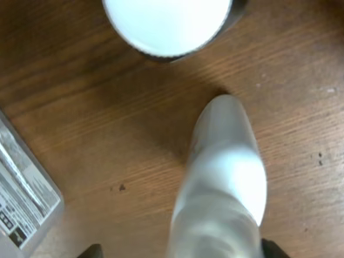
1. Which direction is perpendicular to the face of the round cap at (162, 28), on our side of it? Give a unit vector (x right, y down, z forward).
x=-0.05, y=0.47, z=-0.88
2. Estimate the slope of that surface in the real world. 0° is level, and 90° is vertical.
10°
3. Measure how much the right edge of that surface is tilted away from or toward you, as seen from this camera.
toward by 5°
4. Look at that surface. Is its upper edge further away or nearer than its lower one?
nearer
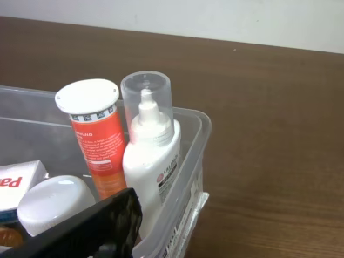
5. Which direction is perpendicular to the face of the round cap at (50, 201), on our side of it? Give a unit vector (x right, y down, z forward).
x=-0.09, y=-0.73, z=-0.68
